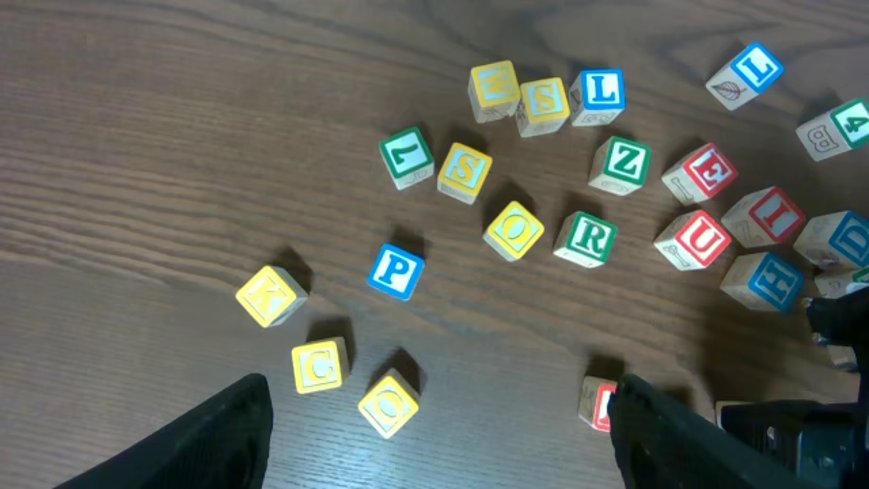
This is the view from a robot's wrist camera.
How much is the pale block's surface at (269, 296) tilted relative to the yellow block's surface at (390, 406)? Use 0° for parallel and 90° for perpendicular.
1°
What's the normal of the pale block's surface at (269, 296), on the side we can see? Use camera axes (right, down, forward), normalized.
[0.01, -0.11, -0.99]
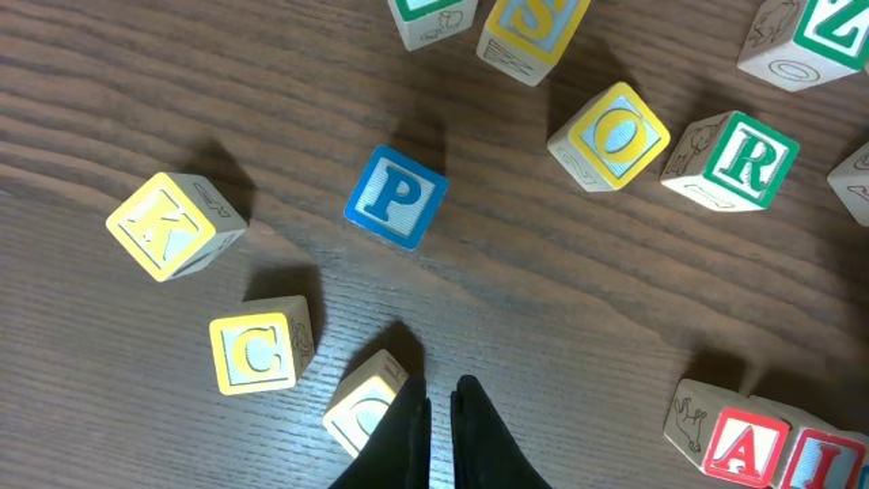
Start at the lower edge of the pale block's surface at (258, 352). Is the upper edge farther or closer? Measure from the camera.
Closer
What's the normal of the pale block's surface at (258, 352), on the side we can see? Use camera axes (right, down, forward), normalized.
[0.03, 0.09, -1.00]
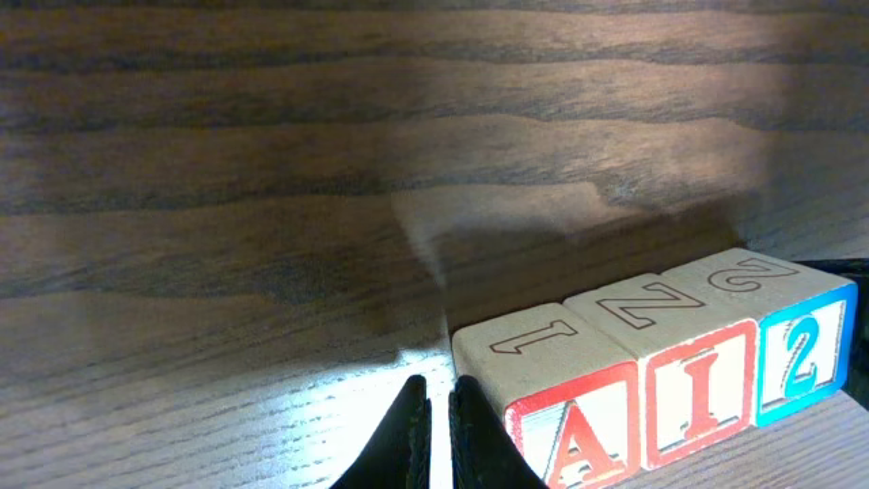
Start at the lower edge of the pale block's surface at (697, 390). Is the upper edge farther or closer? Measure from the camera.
Closer
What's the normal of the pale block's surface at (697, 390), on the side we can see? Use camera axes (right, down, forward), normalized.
[0.28, 0.20, -0.94]
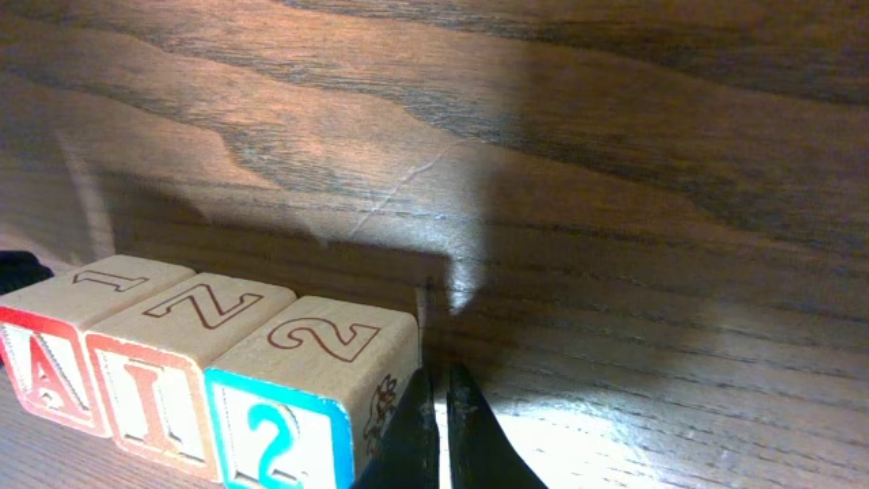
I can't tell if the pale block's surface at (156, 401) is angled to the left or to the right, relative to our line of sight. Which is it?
Left
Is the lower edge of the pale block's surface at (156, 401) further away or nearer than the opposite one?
Further away
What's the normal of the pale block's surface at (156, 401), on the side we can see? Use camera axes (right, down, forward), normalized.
[-0.30, 0.29, -0.91]
